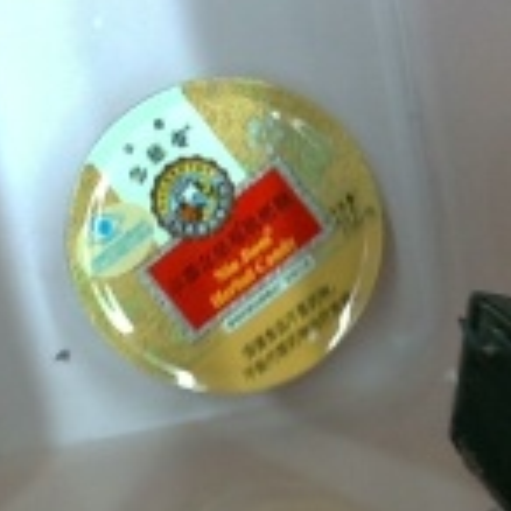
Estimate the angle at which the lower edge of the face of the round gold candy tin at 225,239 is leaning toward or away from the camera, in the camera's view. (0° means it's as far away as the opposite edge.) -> 2° away.
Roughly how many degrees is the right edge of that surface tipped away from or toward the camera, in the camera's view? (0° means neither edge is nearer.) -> 6° away.
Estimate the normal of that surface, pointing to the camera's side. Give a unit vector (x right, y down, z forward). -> [0.14, 0.06, -0.99]
